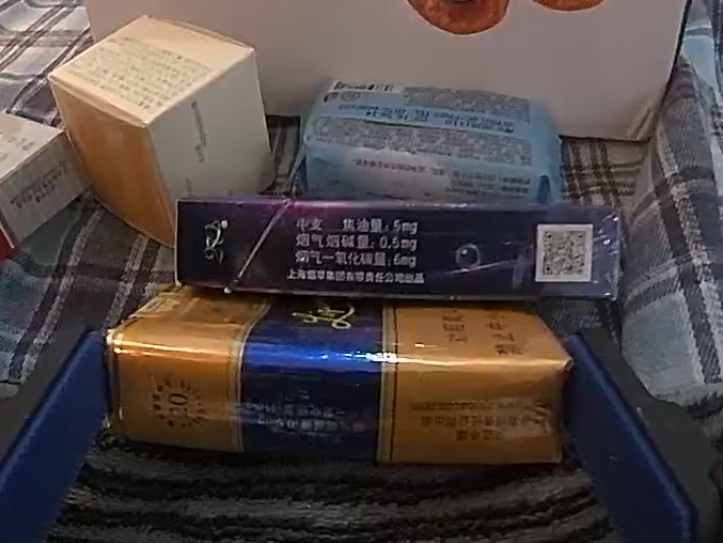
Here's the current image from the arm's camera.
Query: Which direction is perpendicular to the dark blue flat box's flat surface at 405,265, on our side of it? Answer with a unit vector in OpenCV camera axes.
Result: (-0.08, -0.03, -1.00)
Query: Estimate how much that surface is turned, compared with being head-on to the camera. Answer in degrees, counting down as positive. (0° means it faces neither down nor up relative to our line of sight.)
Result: -2
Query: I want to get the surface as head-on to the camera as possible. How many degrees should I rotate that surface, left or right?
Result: turn it 1° right
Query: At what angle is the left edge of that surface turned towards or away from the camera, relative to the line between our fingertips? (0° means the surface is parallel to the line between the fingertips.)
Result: 8° away from the camera
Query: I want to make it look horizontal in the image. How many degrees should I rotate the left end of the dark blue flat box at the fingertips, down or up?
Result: turn it 1° down
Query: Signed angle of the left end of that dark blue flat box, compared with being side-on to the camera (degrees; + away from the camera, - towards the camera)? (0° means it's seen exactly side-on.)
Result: 2
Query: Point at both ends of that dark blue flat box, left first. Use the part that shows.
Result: 174,242 and 621,253
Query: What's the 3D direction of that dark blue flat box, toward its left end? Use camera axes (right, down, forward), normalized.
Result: (-1.00, -0.03, 0.08)
